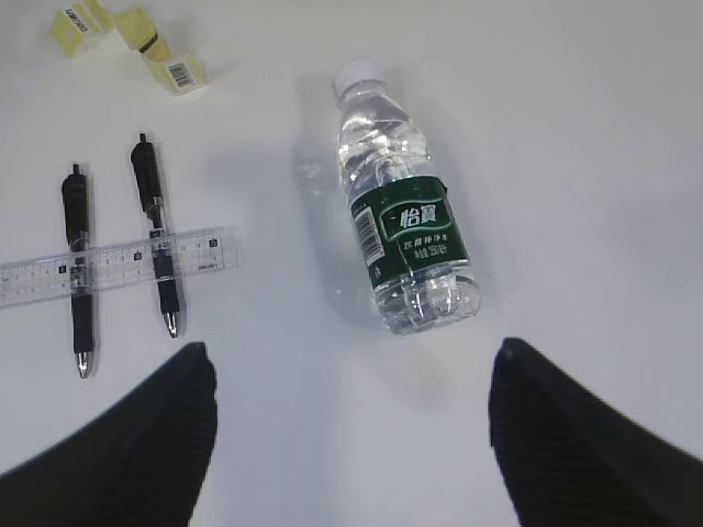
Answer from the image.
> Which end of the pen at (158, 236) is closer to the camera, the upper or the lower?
Lower
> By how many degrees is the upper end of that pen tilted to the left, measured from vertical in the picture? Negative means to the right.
9
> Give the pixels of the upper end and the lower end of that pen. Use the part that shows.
(141, 133) and (174, 337)
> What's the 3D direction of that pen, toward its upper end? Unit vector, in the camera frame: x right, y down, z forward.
(-0.25, -0.94, 0.24)
